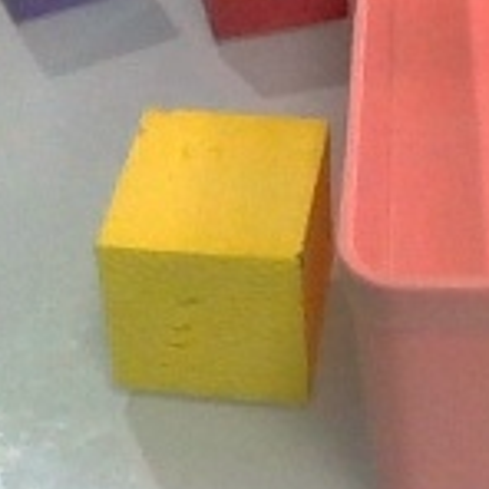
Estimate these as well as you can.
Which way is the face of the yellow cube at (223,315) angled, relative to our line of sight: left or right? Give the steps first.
Normal (right, down, forward): x=-0.14, y=0.72, z=-0.68
Result: left
